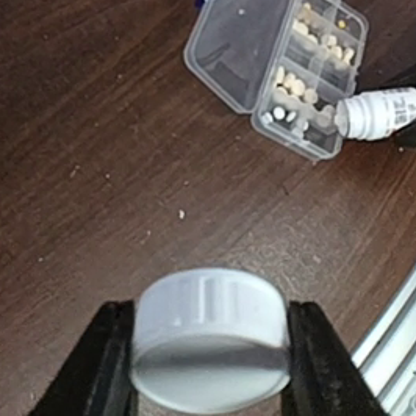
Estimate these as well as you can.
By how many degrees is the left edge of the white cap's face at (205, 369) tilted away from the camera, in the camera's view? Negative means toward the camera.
-2
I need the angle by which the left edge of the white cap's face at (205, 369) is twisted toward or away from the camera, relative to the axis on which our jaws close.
1 degree toward
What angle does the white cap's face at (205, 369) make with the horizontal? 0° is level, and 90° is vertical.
51 degrees
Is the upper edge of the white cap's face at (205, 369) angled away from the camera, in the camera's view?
no
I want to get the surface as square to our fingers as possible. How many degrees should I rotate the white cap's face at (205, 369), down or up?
turn it 2 degrees down
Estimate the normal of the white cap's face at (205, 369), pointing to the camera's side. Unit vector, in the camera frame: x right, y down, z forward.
[0.02, 0.63, -0.78]
